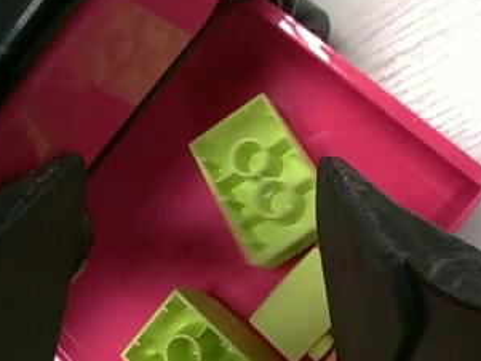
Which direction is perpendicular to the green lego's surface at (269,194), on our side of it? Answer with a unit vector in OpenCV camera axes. (-0.32, -0.08, -0.94)
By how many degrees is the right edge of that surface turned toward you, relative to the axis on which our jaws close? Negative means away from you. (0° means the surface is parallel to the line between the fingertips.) 20
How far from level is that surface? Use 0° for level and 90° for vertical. 4 degrees
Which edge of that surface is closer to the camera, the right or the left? right
